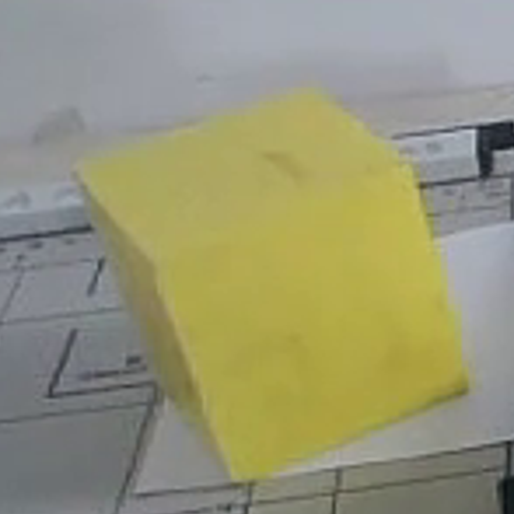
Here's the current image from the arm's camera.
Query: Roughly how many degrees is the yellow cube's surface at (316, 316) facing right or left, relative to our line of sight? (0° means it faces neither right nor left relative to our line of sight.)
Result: 22 degrees right
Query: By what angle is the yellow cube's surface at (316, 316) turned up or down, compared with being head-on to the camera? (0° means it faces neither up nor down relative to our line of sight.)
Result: 24 degrees down
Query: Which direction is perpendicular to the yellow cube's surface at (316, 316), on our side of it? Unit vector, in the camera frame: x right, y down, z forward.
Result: [0.31, 0.35, -0.88]
